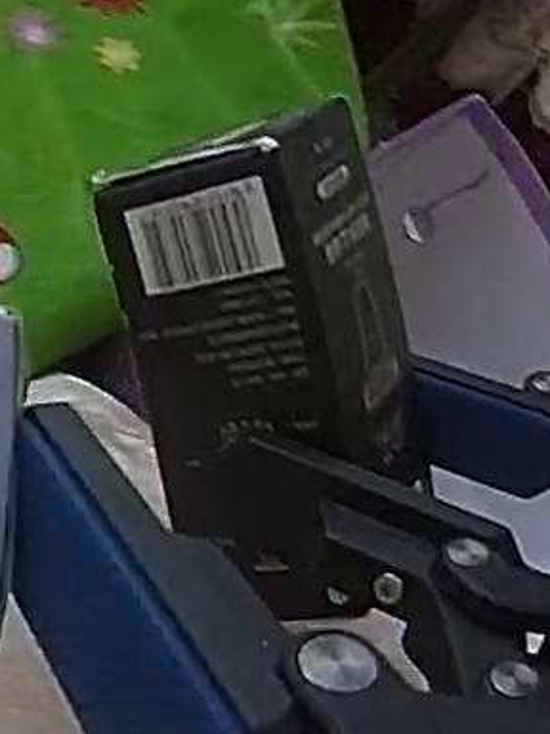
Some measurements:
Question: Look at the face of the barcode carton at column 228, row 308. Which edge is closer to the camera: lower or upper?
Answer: upper

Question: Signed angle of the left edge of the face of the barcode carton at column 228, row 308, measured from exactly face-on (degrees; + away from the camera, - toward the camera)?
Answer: 23

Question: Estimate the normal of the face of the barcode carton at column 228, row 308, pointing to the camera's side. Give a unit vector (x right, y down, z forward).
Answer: x=-0.33, y=0.38, z=-0.87

